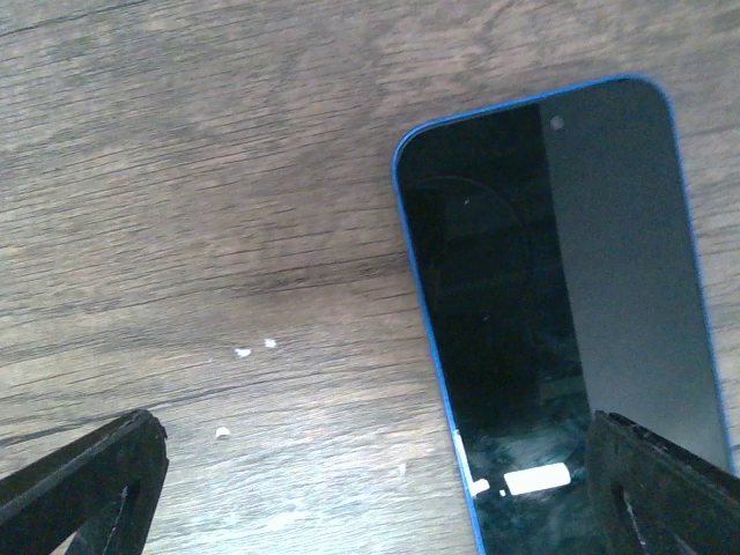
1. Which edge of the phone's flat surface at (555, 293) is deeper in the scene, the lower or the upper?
lower
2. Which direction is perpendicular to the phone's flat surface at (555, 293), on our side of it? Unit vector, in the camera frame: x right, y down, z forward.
x=-0.03, y=0.12, z=-0.99
